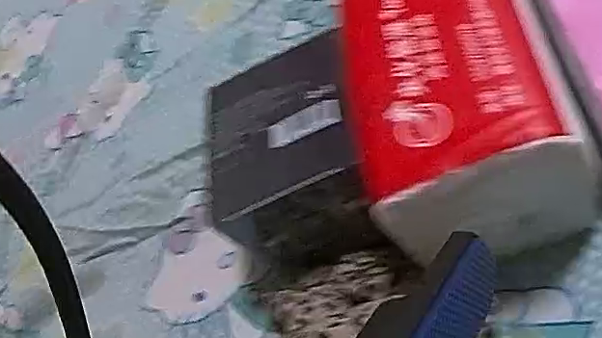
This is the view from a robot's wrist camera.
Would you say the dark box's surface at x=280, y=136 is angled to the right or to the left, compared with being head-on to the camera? To the left
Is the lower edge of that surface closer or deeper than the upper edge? Closer
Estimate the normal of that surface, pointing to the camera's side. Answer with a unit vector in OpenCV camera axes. [-0.50, -0.43, -0.75]
